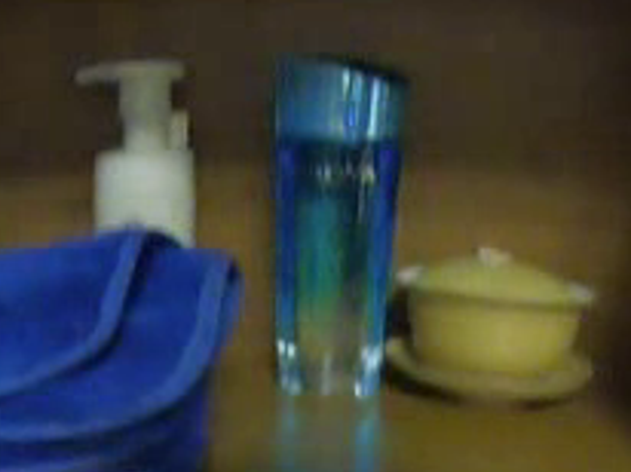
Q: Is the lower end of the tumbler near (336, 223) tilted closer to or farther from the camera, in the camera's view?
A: farther
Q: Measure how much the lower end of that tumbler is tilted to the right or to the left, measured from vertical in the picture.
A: left by 2 deg
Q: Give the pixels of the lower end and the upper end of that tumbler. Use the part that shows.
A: (330, 395) and (341, 57)
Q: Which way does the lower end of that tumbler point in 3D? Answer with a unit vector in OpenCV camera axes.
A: [-0.02, 0.99, 0.17]
